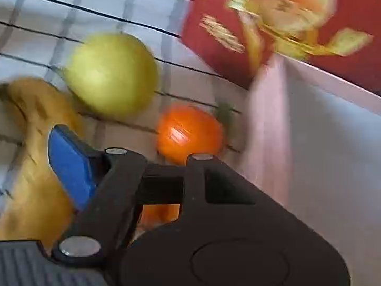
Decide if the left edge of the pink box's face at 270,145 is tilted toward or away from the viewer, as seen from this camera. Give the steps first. Normal (right, down, forward): (-0.90, -0.36, -0.23)
Result: Away.
